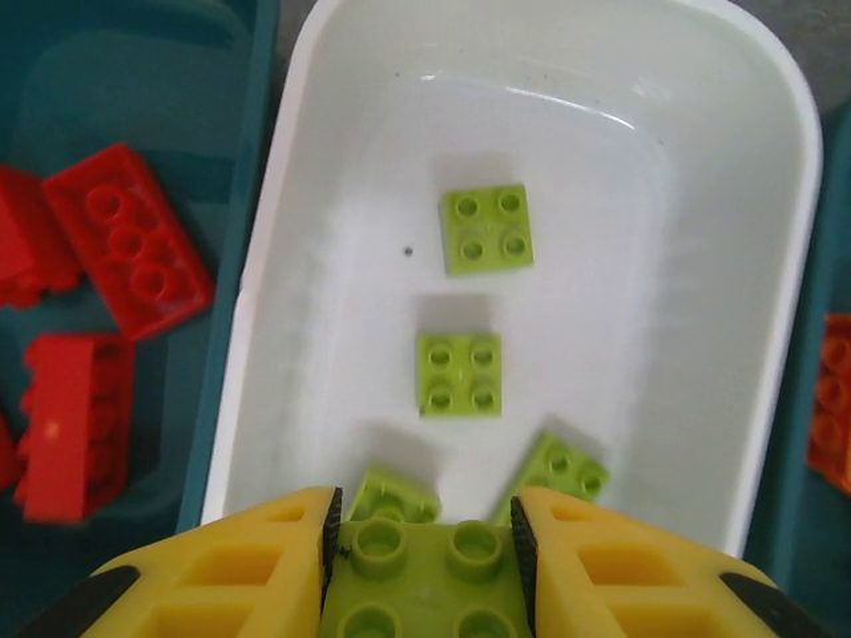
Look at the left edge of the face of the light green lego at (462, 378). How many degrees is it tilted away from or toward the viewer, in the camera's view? 4 deg toward
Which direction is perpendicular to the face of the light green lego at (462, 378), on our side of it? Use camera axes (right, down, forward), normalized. [-0.01, 0.05, -1.00]
